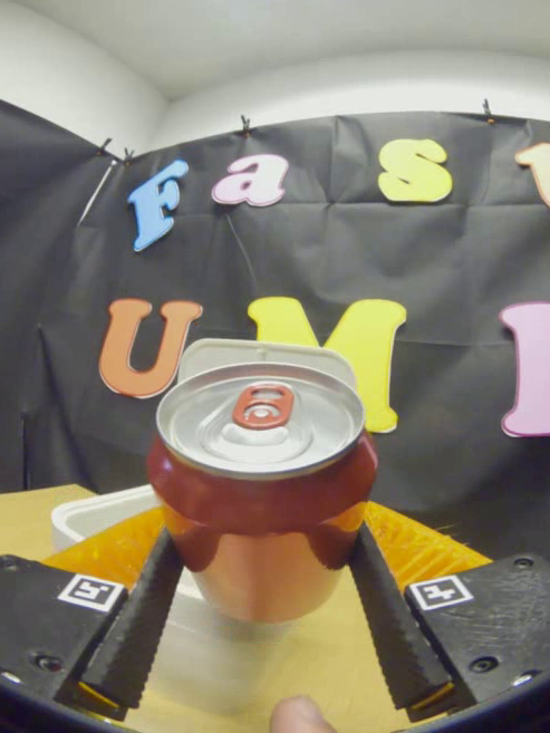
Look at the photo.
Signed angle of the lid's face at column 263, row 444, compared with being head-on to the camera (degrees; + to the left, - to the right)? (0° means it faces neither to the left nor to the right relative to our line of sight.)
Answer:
0
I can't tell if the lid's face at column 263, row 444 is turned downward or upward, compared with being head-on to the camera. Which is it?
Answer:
upward
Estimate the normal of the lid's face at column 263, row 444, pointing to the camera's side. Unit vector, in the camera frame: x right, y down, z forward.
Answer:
[0.02, -0.81, -0.59]
